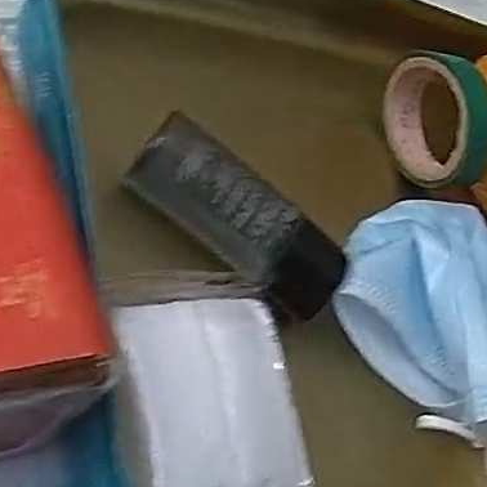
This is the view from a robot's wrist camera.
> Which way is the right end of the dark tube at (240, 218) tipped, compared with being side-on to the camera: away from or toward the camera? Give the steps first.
Ends: right (330, 301); left (147, 140)
Axis, left to right (right, down, forward): [0.75, 0.63, 0.21]
Result: away
